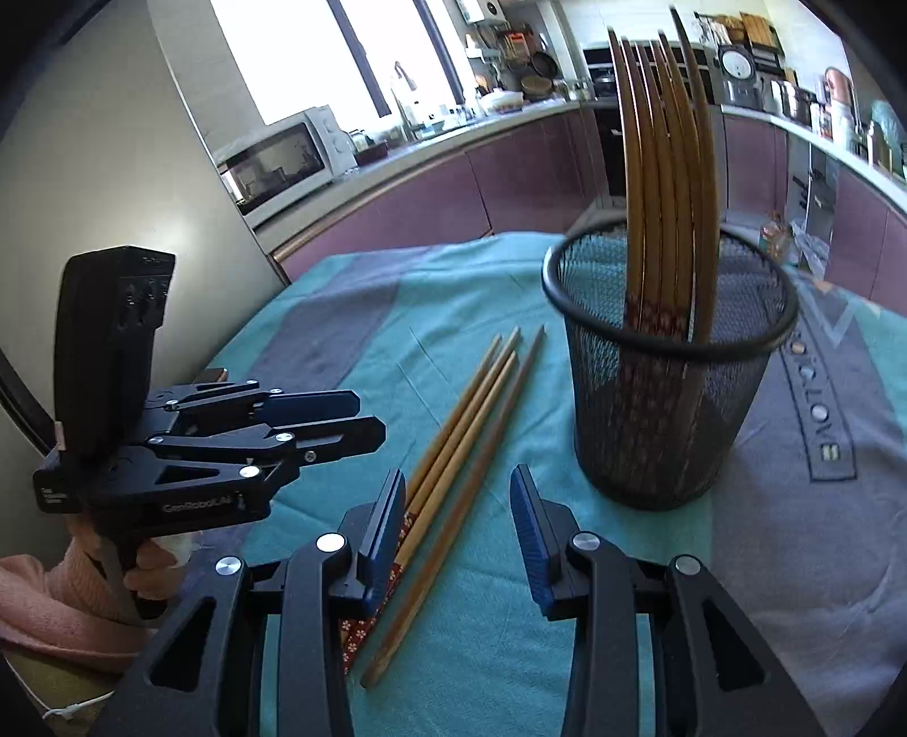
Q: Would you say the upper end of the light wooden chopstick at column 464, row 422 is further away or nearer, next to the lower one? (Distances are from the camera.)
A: Further away
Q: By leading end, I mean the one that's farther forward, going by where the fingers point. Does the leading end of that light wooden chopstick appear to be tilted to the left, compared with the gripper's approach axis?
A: No
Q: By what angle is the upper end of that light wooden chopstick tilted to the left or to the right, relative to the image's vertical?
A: 30 degrees to the right
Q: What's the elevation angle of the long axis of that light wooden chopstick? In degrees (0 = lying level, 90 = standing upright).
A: 2 degrees
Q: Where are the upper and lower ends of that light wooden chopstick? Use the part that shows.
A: column 519, row 327 and column 408, row 516
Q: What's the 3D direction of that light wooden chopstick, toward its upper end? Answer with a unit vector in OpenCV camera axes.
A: [0.46, -0.68, 0.56]
